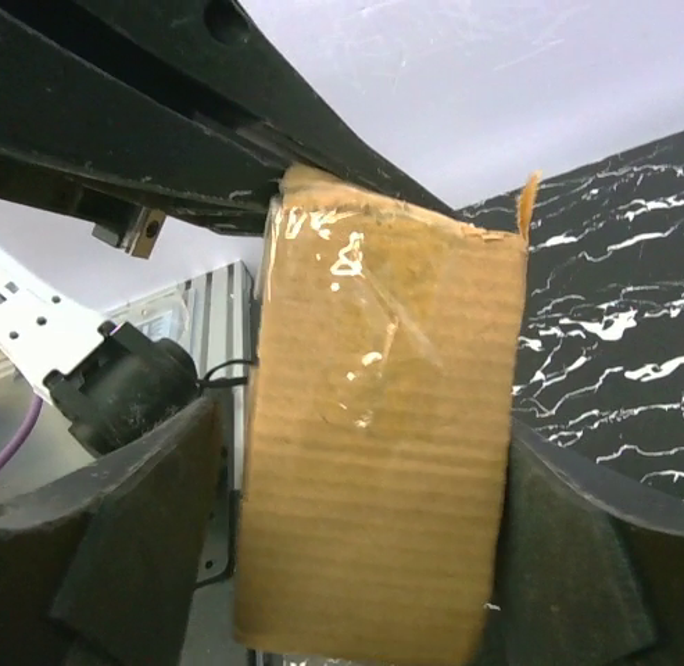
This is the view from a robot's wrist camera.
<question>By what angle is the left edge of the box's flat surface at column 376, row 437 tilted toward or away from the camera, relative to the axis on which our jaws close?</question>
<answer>0°</answer>
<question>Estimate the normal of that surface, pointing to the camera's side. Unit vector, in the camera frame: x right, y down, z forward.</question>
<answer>x=-0.02, y=0.04, z=-1.00</answer>
